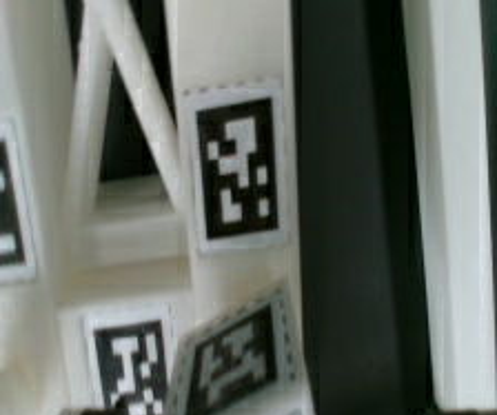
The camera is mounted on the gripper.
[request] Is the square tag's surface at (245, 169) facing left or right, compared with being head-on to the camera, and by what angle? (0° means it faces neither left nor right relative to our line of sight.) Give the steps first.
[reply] Normal (right, down, forward): [-0.04, 0.22, -0.97]
Result: left by 3°
